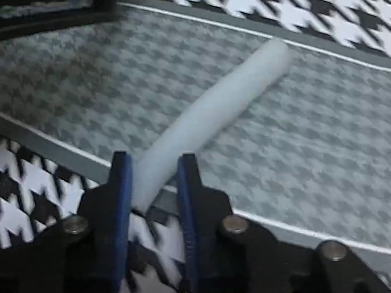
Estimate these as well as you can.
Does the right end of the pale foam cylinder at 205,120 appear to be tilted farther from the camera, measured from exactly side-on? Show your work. Ends: right 286,44; left 120,193
Axis, left to right (right, down, forward): (0.71, -0.65, 0.27)
Result: Yes
